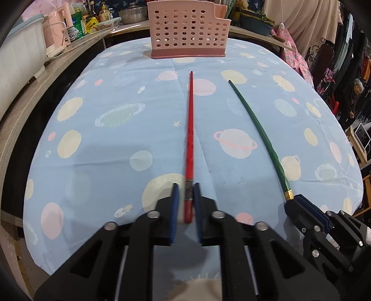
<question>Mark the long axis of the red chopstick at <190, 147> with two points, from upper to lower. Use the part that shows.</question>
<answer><191, 71> and <187, 223></answer>
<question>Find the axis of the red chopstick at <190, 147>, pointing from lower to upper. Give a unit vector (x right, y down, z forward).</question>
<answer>(0.04, -0.86, 0.51)</answer>
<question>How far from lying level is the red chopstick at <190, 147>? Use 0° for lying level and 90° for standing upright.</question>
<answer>0°</answer>
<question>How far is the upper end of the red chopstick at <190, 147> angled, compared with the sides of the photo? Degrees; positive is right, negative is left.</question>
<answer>1</answer>
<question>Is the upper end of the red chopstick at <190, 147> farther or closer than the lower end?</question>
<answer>farther</answer>
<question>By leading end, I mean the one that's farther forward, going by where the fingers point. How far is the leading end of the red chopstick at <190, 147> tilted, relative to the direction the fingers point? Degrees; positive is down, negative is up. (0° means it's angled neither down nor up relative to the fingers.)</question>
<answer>-44</answer>
